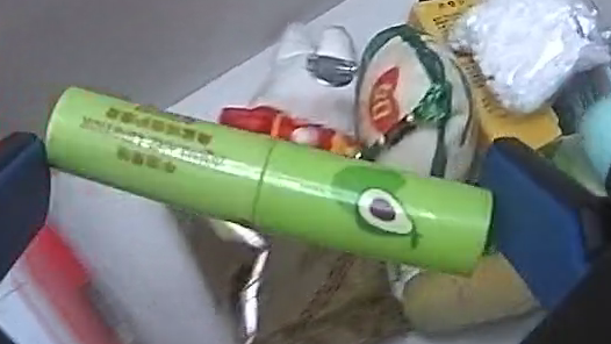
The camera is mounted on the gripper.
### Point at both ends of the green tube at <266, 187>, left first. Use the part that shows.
<49, 120> and <486, 243>

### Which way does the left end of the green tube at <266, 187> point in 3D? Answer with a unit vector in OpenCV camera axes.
[-0.96, -0.26, 0.14]

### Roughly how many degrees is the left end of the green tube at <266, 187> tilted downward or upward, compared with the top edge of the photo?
up by 16 deg

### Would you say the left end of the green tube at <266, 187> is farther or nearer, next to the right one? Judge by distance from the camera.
farther

